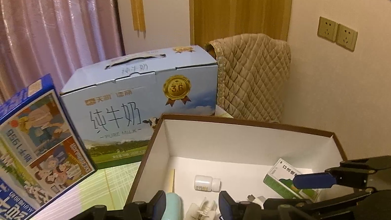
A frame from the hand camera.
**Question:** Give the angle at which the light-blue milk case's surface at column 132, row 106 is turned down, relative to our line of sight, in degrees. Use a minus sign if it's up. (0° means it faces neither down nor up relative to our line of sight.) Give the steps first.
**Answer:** Normal (right, down, forward): x=0.25, y=0.56, z=-0.79
Result: 32

